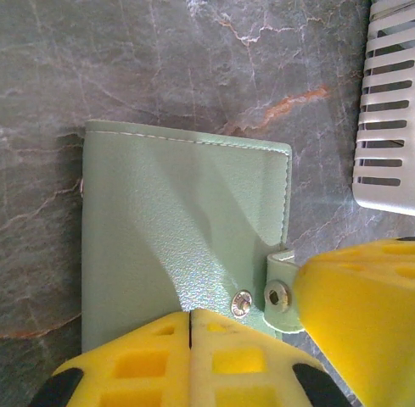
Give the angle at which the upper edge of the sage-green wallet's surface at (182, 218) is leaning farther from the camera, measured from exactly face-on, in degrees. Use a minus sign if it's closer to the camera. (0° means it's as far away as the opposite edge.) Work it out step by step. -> Normal (right, down, forward): [0.63, 0.09, -0.77]
Result: -9
